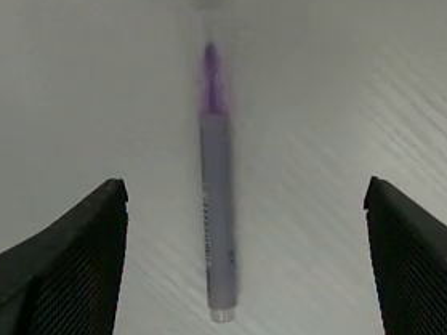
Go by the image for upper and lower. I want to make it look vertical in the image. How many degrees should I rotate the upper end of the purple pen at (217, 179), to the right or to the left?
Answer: turn it 2° right
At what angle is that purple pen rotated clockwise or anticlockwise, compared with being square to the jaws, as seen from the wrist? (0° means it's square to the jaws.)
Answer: 2° anticlockwise
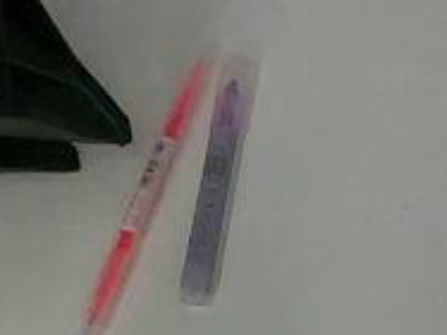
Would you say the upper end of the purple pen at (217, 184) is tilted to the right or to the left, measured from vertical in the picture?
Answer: right
